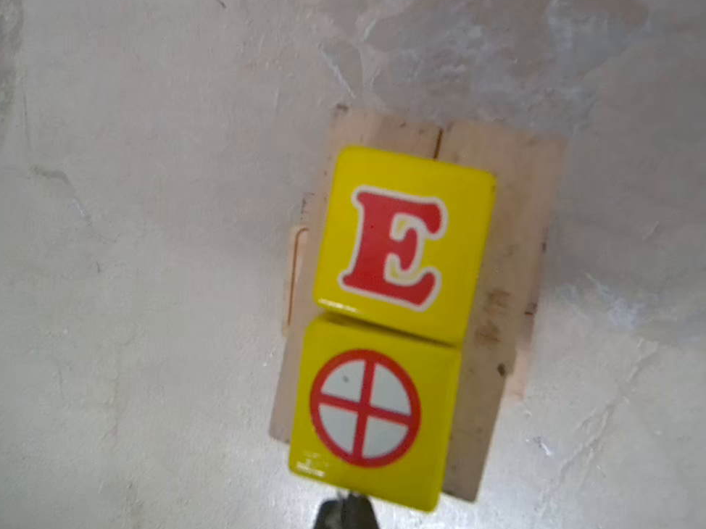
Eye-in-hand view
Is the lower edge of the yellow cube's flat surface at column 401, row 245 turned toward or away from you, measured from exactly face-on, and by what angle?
3 degrees away
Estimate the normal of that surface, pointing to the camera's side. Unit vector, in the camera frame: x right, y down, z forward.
x=-0.22, y=0.09, z=-0.97
